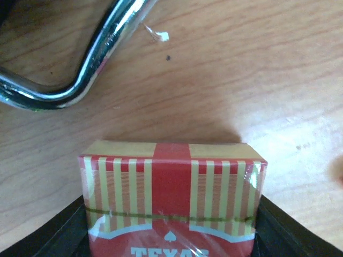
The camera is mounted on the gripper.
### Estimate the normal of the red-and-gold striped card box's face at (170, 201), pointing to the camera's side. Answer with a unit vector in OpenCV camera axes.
(-0.03, 0.19, -0.98)

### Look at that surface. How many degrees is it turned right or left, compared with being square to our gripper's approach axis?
2 deg left

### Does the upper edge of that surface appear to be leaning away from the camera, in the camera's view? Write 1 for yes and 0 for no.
0

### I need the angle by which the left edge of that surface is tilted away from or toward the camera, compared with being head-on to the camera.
2 deg away

